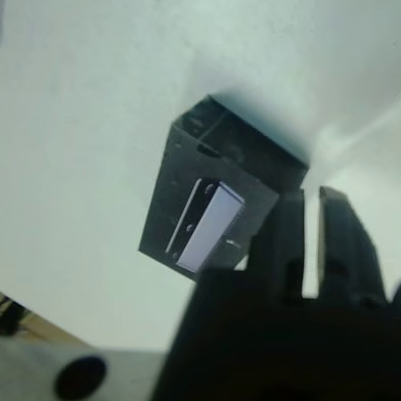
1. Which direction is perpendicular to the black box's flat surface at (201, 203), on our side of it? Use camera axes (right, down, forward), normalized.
(-0.47, 0.65, -0.60)
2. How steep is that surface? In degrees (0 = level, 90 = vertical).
2°
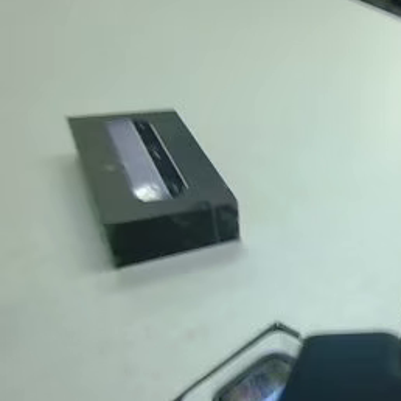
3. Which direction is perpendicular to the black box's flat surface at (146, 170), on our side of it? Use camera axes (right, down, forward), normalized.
(-0.07, -0.83, -0.56)
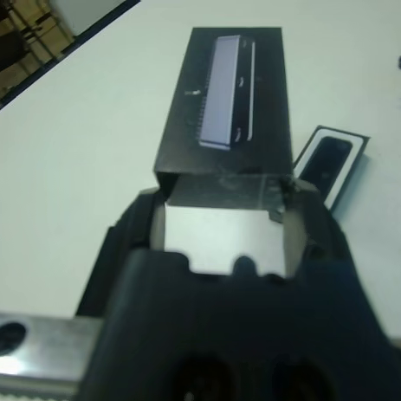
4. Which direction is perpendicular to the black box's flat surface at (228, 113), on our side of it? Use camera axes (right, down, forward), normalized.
(-0.13, -0.51, -0.85)
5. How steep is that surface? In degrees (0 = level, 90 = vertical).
9°
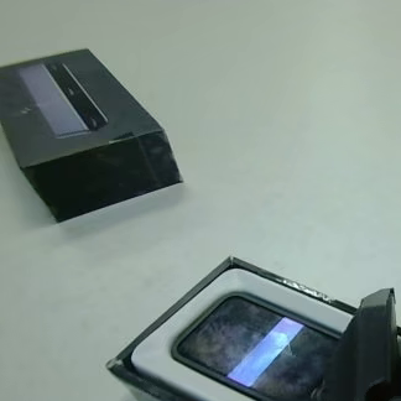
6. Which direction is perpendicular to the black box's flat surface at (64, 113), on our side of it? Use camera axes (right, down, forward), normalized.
(-0.22, -0.79, -0.57)
